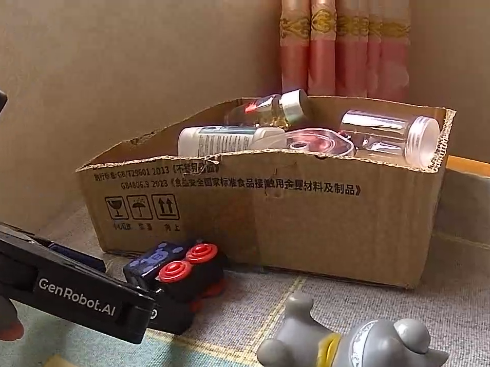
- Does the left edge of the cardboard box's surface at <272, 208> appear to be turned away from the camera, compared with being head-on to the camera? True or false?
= True
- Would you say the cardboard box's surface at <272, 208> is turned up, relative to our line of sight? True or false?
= False
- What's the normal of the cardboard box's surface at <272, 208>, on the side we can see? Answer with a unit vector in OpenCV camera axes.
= (-0.45, 0.37, -0.81)
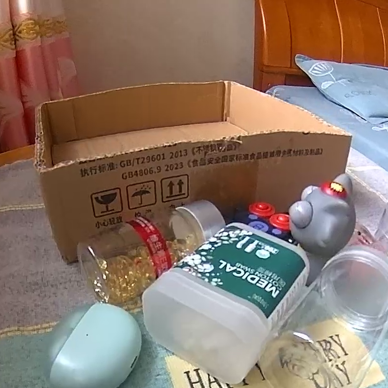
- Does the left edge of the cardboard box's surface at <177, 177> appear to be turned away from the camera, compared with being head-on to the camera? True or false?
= False
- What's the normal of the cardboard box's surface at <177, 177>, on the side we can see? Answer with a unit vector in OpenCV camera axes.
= (0.38, 0.44, -0.81)
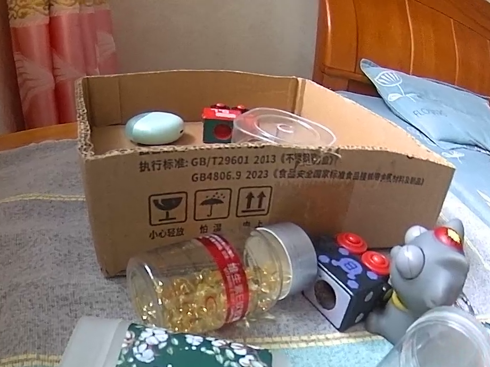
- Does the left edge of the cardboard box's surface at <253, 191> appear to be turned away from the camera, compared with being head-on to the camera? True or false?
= False
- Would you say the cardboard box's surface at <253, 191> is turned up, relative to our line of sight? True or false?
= False
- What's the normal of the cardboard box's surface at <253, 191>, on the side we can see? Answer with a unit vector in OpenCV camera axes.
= (0.37, 0.45, -0.82)
